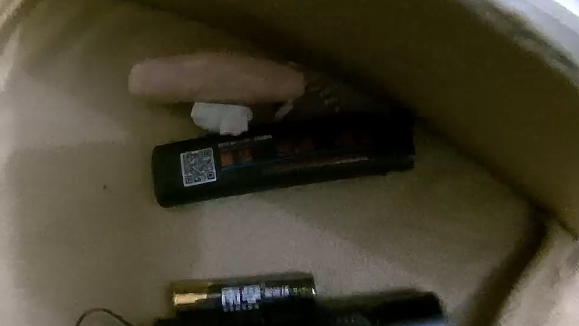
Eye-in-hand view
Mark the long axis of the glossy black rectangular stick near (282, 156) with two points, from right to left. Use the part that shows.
(415, 135) and (151, 184)
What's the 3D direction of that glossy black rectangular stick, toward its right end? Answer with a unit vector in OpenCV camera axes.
x=0.98, y=-0.18, z=0.06
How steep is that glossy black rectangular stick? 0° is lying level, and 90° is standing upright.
0 degrees
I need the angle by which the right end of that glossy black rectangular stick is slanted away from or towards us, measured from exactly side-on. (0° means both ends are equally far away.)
3 degrees away
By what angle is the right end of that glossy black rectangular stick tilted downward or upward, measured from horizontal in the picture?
10 degrees up
